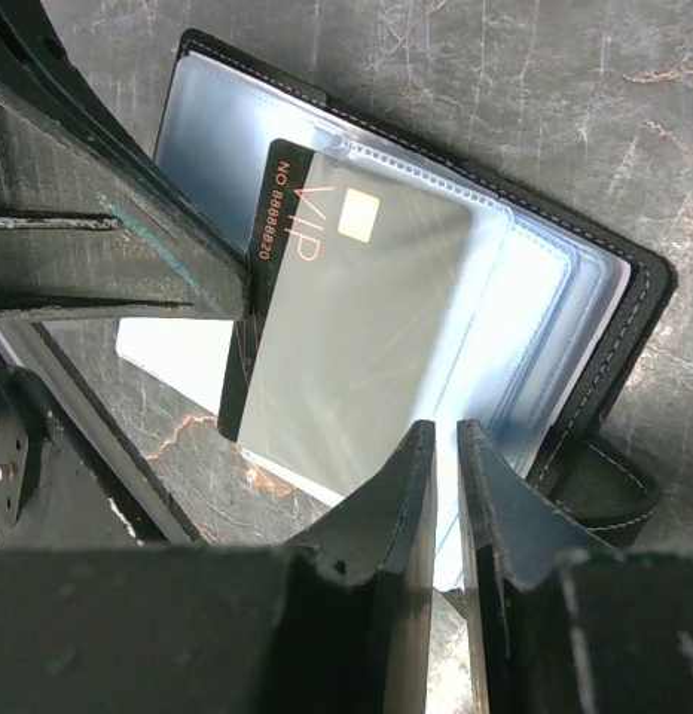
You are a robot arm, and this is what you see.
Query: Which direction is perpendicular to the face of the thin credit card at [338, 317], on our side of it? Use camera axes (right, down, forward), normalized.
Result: x=-0.49, y=0.22, z=-0.84
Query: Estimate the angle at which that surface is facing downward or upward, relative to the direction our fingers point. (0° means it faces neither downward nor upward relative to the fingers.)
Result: Up by 37°
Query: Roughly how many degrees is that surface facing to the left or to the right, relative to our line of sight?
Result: Left by 31°
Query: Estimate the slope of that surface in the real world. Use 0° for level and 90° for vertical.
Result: 19°
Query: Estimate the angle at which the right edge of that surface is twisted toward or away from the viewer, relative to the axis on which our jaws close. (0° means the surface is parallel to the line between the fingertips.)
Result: Toward by 20°
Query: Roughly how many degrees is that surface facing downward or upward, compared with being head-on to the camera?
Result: Down by 11°
